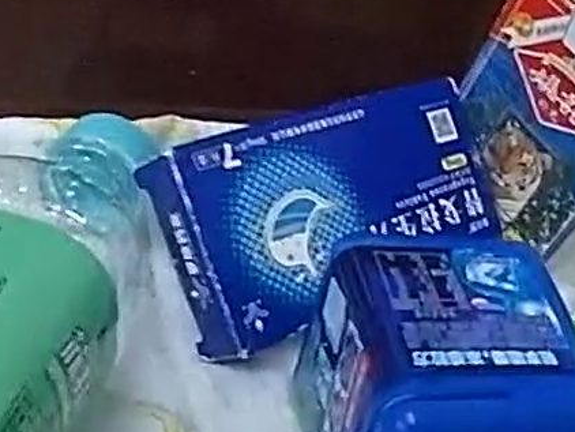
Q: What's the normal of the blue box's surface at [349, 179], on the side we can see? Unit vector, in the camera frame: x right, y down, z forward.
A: [0.55, -0.25, -0.80]
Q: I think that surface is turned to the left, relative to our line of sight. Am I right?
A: no
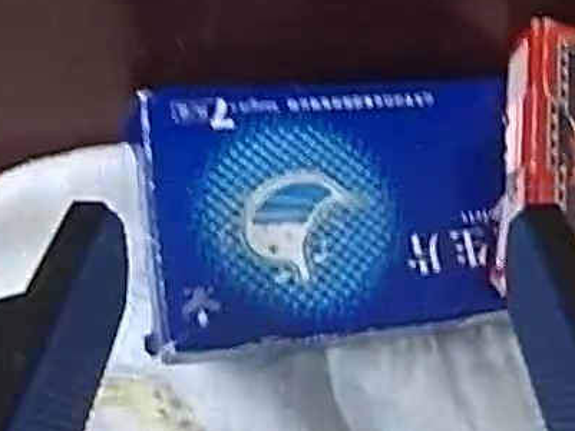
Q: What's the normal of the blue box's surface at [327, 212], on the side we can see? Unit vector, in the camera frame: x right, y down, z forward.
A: [0.18, -0.27, -0.94]
